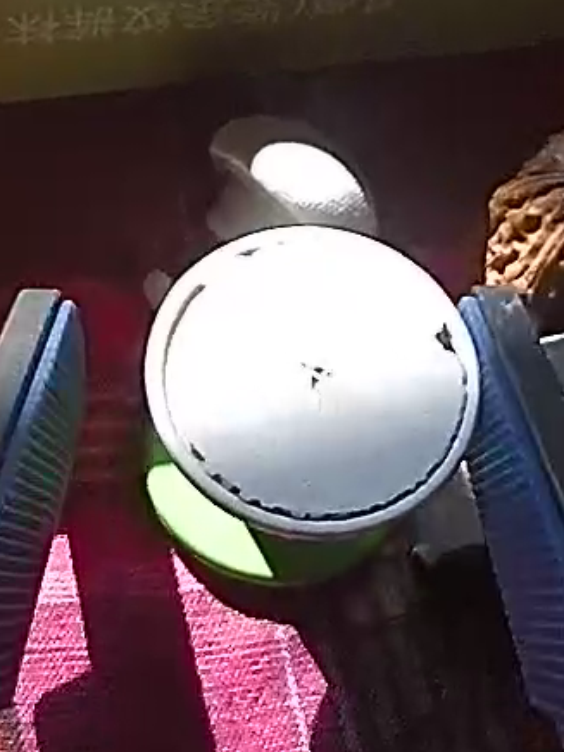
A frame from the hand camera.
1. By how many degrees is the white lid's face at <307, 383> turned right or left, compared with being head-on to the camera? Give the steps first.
Normal (right, down, forward): x=0.09, y=-0.33, z=-0.94
Result: Right by 7°.
